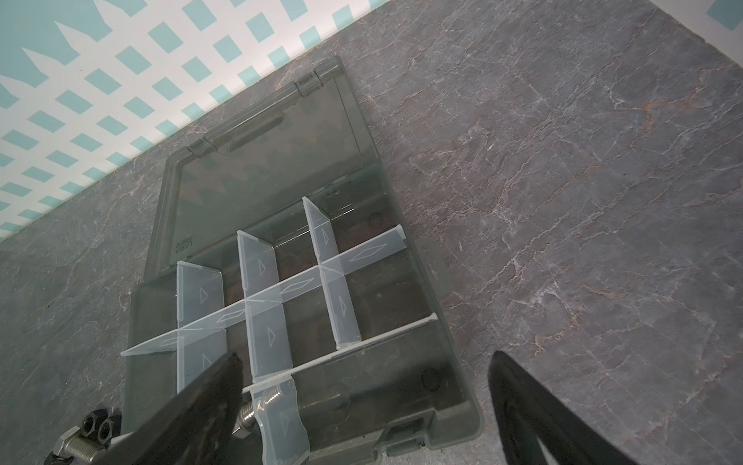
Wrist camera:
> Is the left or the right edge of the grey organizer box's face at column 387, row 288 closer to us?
Right
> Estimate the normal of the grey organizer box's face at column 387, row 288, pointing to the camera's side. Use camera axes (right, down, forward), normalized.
(-0.29, -0.31, -0.91)
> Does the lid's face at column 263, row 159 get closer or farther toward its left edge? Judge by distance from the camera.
Farther
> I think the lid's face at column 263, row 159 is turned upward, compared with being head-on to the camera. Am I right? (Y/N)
Y
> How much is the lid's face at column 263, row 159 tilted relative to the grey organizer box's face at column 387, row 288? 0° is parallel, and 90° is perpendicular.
1 deg
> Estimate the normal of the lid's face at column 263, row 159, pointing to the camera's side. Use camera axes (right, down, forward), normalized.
(-0.28, -0.29, -0.91)
